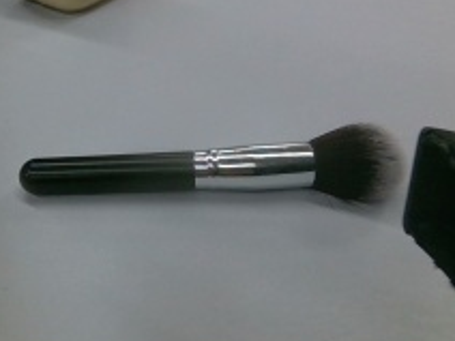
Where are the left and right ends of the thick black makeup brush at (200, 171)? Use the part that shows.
(20, 177) and (399, 163)
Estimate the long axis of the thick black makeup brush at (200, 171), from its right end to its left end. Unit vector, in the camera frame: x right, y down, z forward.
(-1.00, 0.05, -0.08)
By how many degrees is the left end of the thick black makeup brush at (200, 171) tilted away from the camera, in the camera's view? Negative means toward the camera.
-1
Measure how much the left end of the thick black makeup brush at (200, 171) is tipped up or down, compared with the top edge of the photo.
Down by 2°.
